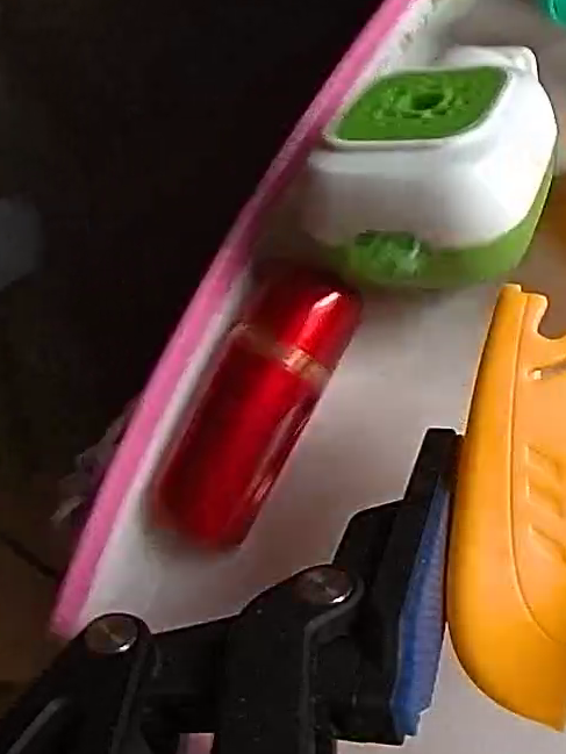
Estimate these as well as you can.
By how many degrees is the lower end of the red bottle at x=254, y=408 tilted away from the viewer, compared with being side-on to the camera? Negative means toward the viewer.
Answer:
-2
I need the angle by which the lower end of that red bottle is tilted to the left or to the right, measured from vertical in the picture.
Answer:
27° left
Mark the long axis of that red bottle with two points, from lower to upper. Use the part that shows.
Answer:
x=189, y=544 and x=324, y=274
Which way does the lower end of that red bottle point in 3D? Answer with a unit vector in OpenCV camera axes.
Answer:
[-0.47, 0.88, -0.10]
